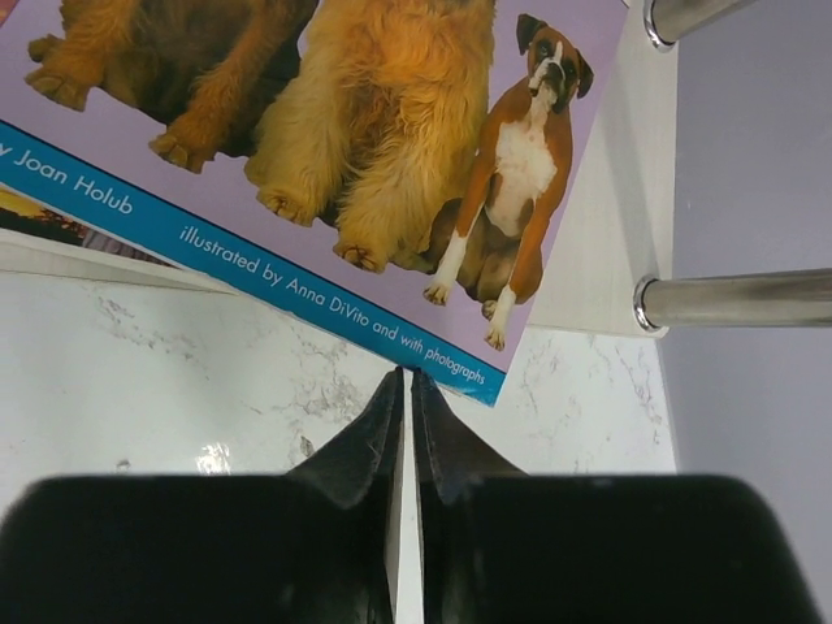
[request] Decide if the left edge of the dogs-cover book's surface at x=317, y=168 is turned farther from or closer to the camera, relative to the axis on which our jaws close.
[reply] closer
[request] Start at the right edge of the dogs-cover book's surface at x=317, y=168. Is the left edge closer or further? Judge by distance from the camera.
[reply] closer
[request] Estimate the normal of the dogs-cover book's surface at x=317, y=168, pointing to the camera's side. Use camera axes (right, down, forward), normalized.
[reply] [0.46, -0.06, -0.88]
